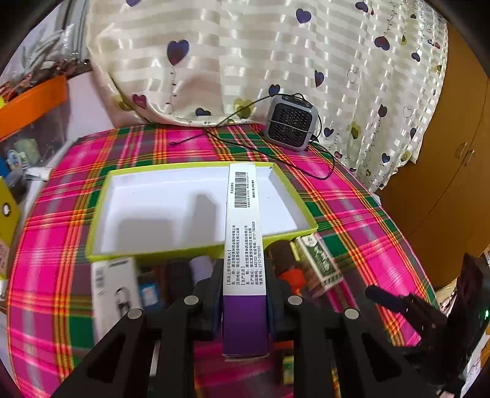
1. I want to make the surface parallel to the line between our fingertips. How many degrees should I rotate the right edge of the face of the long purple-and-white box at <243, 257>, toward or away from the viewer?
Turn it away from the viewer by 2 degrees.
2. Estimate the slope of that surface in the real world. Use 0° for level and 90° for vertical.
12 degrees.
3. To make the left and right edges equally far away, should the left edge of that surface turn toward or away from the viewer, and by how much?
Turn it toward the viewer by 1 degree.
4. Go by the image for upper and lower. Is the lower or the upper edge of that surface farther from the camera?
Upper.
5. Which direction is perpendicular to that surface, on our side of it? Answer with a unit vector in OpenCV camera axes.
(-0.01, -0.72, -0.70)
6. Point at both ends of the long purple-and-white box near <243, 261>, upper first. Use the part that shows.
<239, 162> and <247, 358>
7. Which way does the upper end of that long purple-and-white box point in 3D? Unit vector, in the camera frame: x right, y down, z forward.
(-0.04, -0.71, 0.71)
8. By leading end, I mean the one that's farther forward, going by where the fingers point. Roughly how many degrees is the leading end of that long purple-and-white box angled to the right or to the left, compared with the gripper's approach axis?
Left by 2 degrees.
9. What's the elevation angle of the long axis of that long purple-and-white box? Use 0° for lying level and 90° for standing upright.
3 degrees.
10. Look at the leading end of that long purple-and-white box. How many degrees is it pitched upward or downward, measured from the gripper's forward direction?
Up by 34 degrees.
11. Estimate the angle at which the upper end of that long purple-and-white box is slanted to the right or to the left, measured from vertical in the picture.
Left by 2 degrees.
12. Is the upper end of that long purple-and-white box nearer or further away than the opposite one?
Further away.
